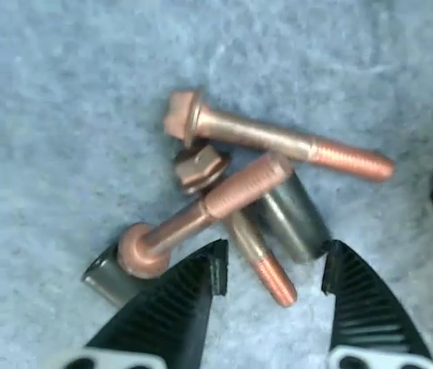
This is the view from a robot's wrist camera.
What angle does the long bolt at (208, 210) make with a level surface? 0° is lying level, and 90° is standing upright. 12 degrees
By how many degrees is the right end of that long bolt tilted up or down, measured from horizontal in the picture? up by 33 degrees
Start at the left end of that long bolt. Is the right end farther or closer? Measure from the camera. closer
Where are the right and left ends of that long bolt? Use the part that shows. (287, 159) and (121, 266)
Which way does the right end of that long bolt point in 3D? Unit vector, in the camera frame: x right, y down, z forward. [0.68, -0.47, -0.56]
